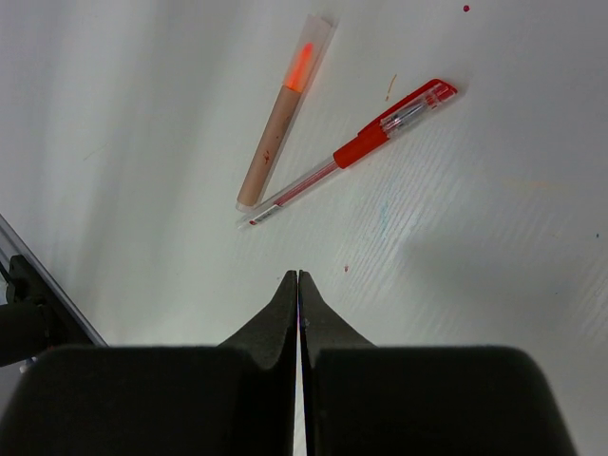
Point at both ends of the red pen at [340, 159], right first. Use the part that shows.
[452, 82] and [240, 228]
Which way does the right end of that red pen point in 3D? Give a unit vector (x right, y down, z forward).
[0.71, -0.42, -0.56]
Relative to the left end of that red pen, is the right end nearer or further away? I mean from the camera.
nearer
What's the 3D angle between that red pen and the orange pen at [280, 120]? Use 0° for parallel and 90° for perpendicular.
35 degrees
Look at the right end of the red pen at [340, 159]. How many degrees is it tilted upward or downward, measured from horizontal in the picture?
34 degrees up
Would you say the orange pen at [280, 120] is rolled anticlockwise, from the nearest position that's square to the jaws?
nope
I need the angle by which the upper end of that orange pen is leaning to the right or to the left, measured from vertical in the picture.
22 degrees right
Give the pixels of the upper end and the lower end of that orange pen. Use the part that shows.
[321, 18] and [243, 211]
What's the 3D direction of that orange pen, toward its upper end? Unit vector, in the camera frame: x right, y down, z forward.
[0.40, -0.87, -0.29]
